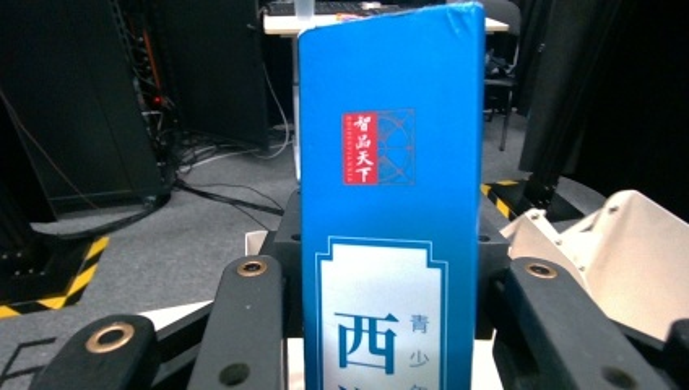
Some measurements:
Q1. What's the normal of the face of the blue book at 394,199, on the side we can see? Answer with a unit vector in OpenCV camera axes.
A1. (-0.24, 0.14, -0.96)

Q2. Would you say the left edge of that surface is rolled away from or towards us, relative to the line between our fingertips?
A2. away from us

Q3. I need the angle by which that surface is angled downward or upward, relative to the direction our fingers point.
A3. 10° upward

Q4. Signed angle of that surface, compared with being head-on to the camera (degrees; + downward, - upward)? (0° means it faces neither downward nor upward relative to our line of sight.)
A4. 9

